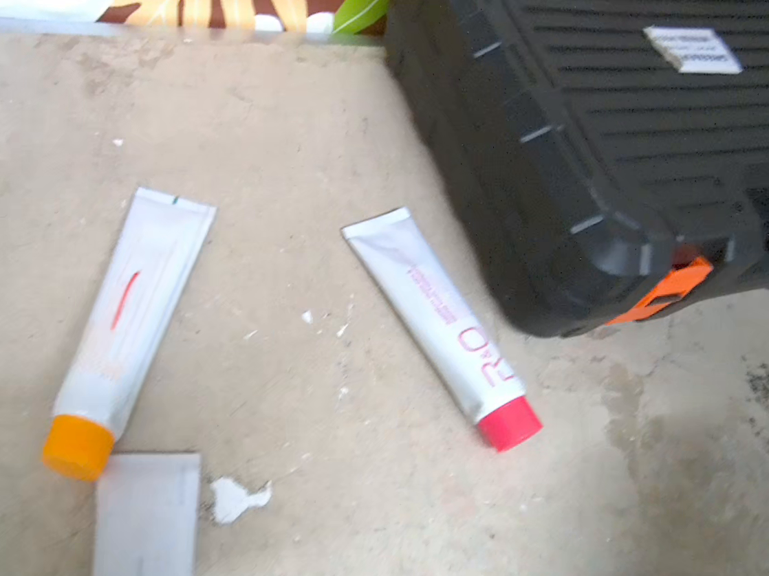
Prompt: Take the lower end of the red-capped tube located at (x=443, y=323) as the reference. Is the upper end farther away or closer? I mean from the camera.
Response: farther away

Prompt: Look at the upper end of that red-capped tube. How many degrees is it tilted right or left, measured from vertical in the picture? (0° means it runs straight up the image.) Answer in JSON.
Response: {"direction": "left", "degrees": 33}

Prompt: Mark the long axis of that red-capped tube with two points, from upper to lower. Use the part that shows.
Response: (x=368, y=207) and (x=521, y=443)

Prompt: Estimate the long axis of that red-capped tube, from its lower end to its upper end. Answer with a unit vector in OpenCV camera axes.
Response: (-0.48, -0.72, 0.50)

